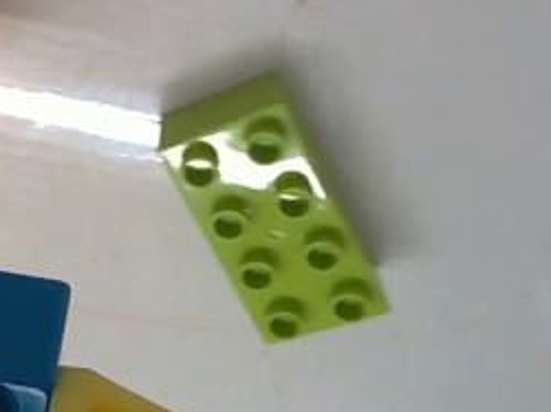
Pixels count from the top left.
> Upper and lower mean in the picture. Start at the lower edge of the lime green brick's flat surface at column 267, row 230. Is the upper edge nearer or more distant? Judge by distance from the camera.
Nearer
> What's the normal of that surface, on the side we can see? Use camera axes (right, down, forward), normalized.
(0.08, 0.50, -0.86)
